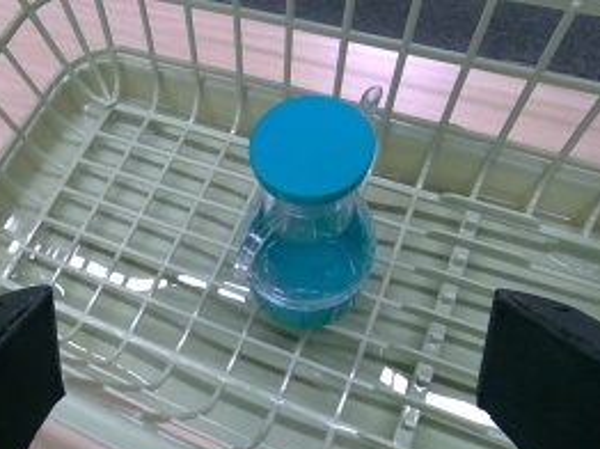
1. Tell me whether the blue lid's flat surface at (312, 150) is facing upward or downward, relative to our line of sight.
upward
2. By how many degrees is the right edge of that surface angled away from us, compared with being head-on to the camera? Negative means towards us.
2
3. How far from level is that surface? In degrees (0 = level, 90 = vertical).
4 deg
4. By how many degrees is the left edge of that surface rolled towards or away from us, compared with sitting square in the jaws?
away from us by 8 deg
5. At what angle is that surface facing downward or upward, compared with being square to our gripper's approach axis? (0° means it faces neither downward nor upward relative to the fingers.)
upward by 43 deg
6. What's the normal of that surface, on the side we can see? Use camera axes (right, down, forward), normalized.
[0.01, -0.51, -0.86]
